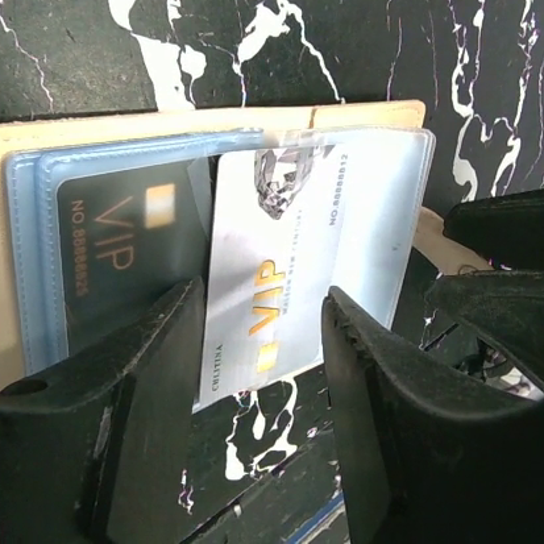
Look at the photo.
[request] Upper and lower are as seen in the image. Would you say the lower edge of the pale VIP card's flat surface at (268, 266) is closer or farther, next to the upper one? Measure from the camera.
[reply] Farther.
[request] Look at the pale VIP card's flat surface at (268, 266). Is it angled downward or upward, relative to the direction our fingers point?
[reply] Up.
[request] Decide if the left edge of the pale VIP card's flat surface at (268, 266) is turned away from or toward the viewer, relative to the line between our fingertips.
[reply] Toward.
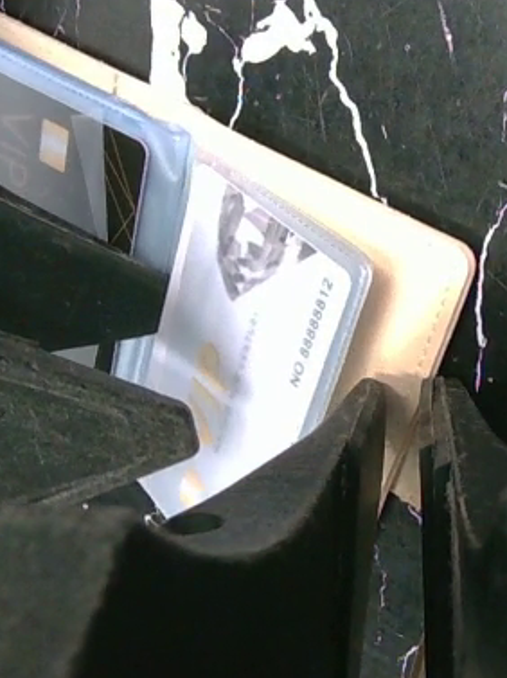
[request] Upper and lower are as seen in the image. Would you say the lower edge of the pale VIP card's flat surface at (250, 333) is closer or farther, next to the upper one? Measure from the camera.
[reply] Farther.
